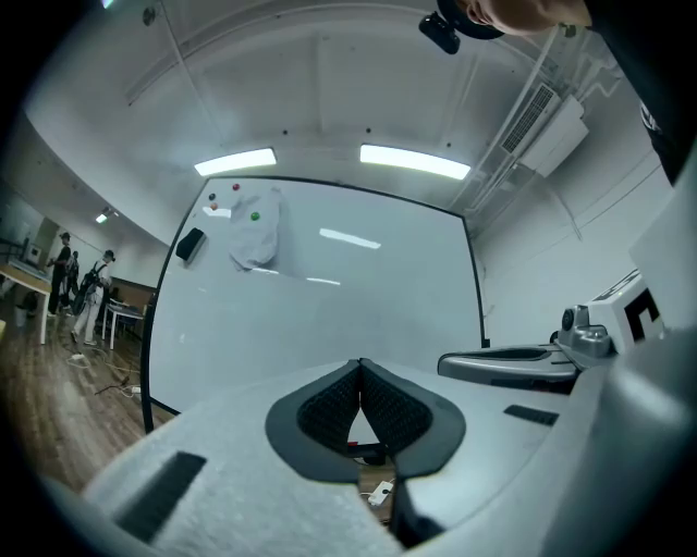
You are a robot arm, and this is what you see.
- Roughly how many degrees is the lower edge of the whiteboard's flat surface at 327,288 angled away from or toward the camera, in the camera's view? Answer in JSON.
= {"direction": "toward", "degrees": 14}
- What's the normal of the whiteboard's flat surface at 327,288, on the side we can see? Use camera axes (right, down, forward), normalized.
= [0.15, -0.30, -0.94]
